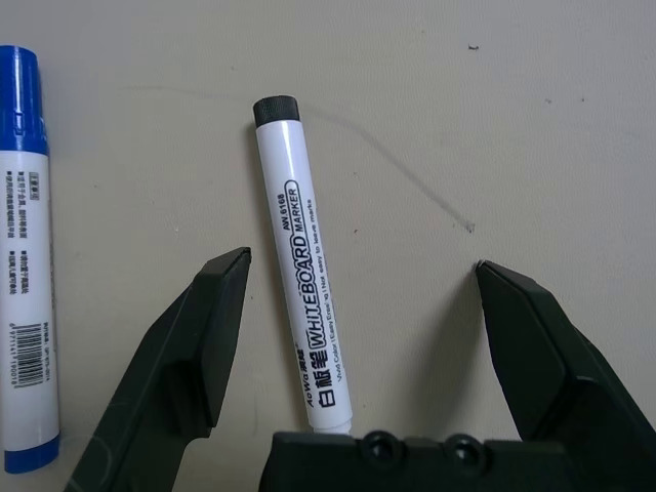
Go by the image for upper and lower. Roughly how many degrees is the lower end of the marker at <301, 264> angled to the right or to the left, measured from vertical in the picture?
Right by 10 deg
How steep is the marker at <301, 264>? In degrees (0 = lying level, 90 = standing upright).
4 deg
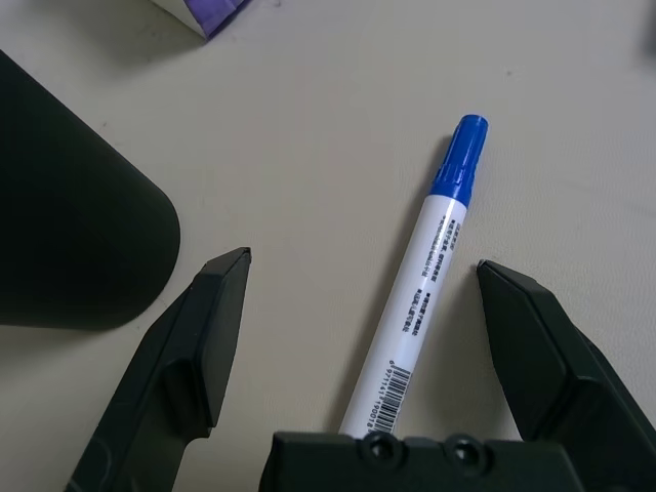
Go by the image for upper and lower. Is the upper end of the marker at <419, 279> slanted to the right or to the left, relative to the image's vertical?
Right
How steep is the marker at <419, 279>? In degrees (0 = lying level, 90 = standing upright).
2 deg
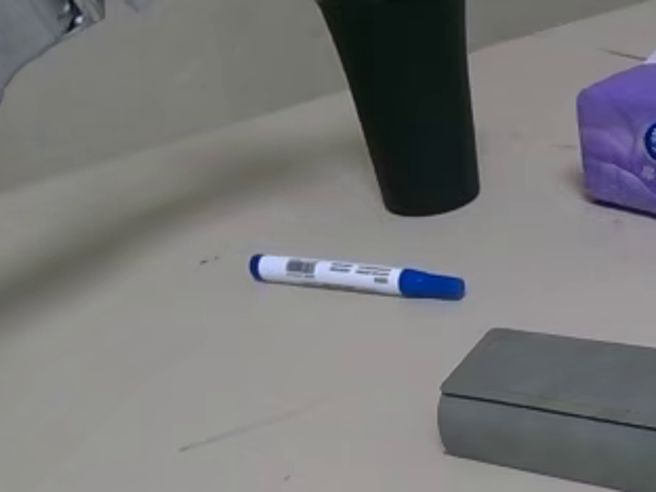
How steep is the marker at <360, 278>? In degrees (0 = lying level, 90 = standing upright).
1 deg
